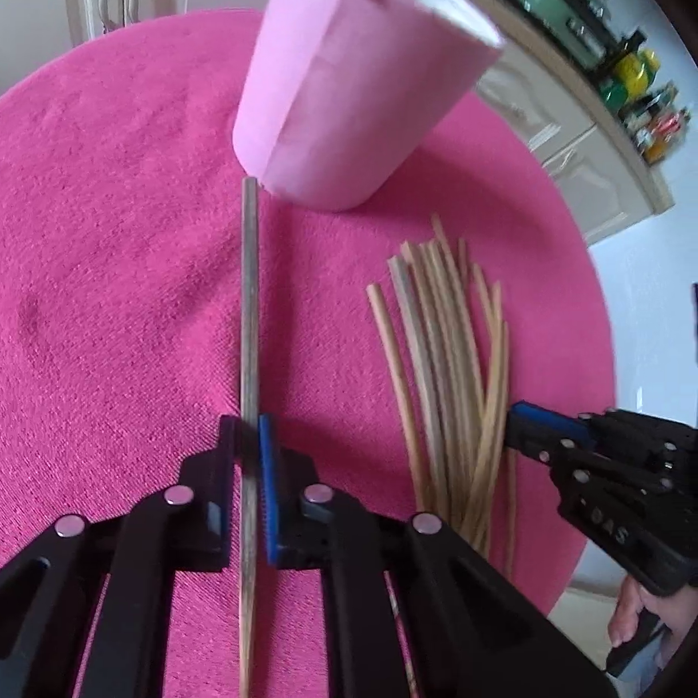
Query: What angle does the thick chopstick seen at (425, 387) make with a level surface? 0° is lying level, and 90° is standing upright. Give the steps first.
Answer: Ends: upper (393, 256); lower (441, 519)
Axis, lower to upper (right, down, forward): (-0.22, -0.97, 0.06)
Up: (0.46, -0.16, -0.87)
Result: 0°
